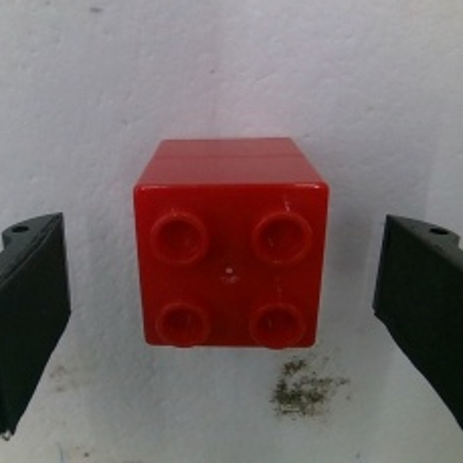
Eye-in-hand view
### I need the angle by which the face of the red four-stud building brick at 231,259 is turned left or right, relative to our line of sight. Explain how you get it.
Normal (right, down, forward): [0.05, 0.33, -0.94]
Result: 3° right

